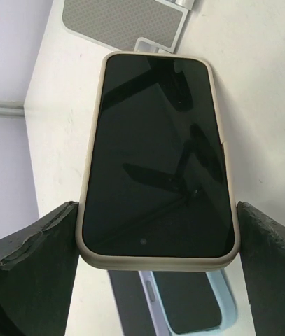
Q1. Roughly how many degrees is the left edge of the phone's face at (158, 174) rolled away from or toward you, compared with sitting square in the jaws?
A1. 4° toward.

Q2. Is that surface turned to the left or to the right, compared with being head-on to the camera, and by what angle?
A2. 4° right.

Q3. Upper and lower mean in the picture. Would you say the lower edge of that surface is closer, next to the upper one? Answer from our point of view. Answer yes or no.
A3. Yes.

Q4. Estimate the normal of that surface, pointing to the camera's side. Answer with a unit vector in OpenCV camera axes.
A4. (0.01, -0.55, -0.84)

